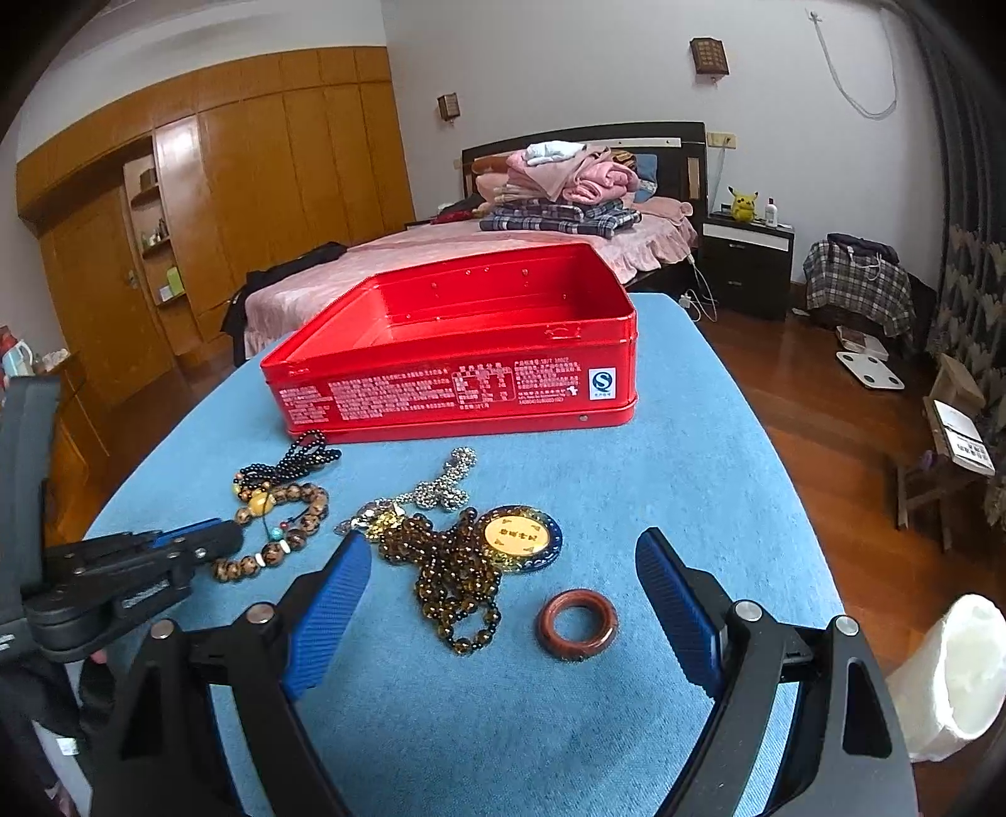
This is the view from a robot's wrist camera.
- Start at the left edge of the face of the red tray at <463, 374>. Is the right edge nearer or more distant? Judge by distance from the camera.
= nearer
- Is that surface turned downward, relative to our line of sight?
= yes
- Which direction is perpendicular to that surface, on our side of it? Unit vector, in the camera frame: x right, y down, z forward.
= (-0.08, 0.54, -0.84)
